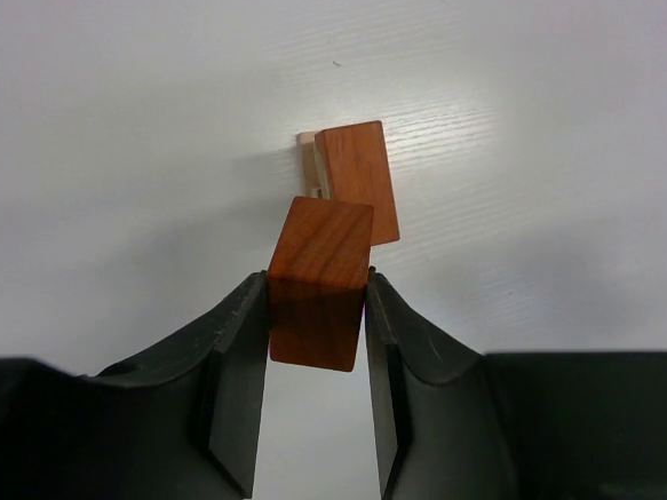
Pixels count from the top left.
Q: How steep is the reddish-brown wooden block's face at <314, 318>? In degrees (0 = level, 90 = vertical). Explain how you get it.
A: Normal (right, down, forward): x=-0.11, y=0.57, z=-0.82
Up: x=0.15, y=0.16, z=-0.98
Result: 29 degrees
